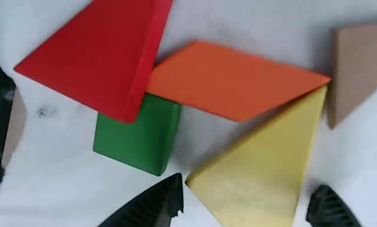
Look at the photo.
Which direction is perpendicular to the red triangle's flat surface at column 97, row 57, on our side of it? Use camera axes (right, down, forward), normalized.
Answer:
[-0.32, 0.08, -0.94]
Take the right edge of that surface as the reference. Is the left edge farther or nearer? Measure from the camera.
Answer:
farther
